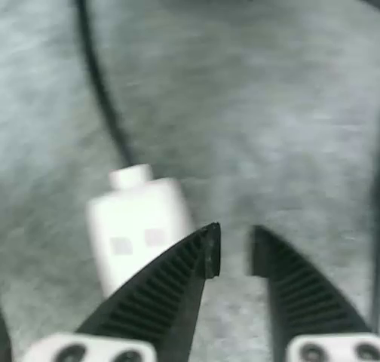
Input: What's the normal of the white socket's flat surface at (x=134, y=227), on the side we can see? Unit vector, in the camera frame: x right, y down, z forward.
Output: [-0.19, 0.28, -0.94]
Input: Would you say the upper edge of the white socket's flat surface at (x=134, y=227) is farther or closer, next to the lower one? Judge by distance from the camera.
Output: closer
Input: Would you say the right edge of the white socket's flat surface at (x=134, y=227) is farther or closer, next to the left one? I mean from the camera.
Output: closer
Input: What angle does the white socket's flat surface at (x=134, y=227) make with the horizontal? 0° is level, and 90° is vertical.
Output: 3 deg
